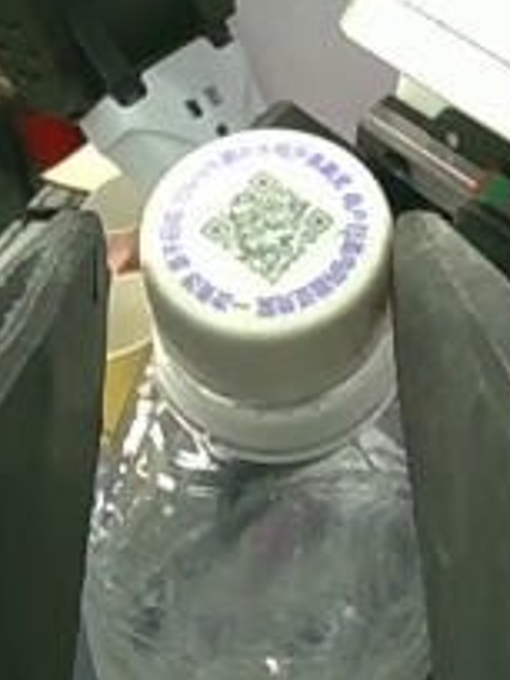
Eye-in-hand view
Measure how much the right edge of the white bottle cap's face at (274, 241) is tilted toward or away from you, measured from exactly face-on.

5 deg toward

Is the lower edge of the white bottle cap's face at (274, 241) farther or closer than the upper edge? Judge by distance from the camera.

closer

